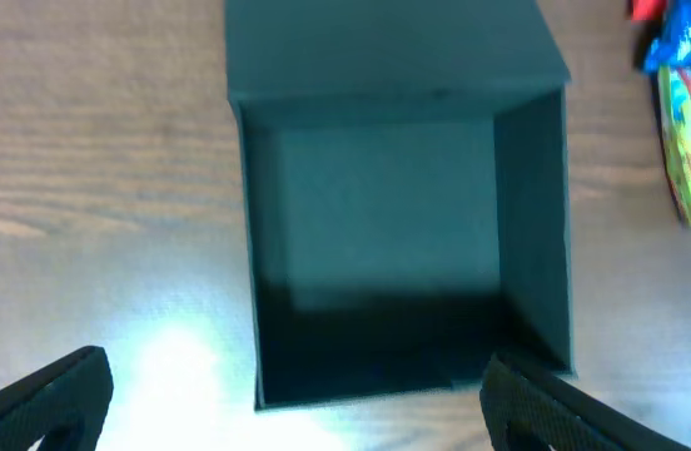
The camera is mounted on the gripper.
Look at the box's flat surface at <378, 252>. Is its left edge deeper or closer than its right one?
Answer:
Closer
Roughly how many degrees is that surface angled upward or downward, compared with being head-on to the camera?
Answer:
7° down
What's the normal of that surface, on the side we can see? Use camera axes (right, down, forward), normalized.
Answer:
(0.18, 0.06, -0.98)
